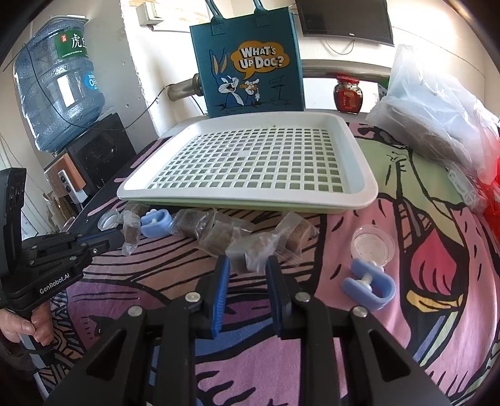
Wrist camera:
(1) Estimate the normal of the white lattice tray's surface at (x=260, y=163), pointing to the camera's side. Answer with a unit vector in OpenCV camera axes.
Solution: [-0.16, -0.74, -0.66]
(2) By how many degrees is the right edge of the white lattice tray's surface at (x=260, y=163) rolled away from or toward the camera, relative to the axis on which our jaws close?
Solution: 10 degrees toward the camera
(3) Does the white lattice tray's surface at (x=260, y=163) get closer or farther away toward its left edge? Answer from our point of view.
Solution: farther away
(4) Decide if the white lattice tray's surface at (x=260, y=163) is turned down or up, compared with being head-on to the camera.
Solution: up
